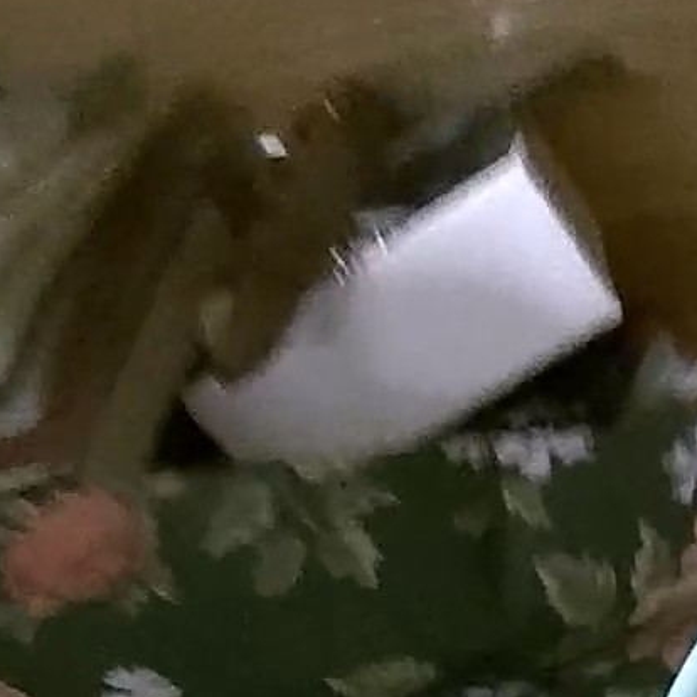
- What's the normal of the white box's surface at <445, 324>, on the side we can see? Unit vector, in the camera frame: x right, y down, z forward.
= (-0.01, 0.27, -0.96)
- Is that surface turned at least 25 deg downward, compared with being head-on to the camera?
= No.
